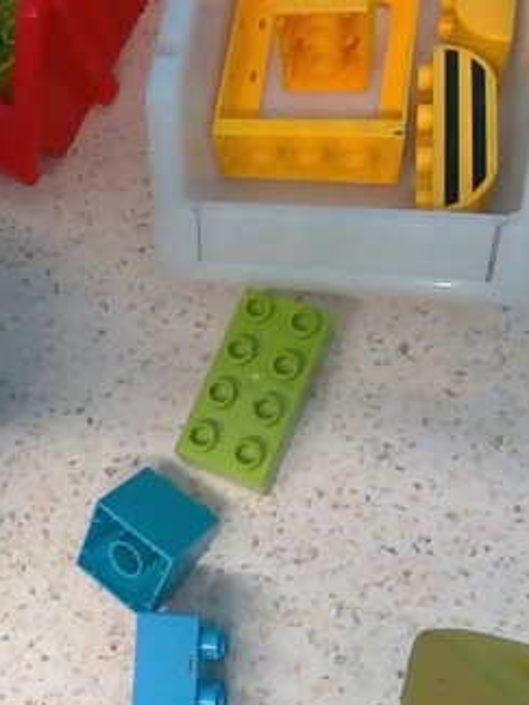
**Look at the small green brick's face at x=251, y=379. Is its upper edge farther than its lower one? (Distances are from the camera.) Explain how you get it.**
Normal (right, down, forward): [-0.13, -0.33, -0.94]
Result: Yes

